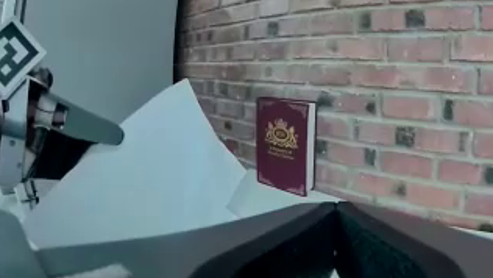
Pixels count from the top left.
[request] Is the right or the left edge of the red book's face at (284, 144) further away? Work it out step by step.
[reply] Normal (right, down, forward): (-0.73, 0.19, -0.66)
Result: The left edge.
